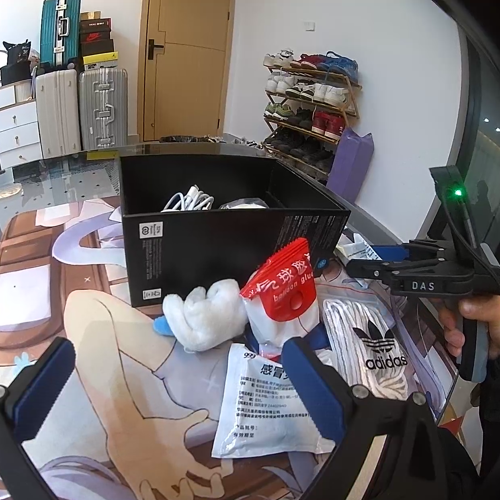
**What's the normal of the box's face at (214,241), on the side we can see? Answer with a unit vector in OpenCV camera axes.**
x=0.44, y=0.60, z=-0.67

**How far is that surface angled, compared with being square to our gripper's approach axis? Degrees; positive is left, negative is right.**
-15

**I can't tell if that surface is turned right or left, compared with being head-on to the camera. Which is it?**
right

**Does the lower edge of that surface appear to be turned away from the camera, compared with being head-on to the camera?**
yes

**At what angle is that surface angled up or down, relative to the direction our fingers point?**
26 deg down

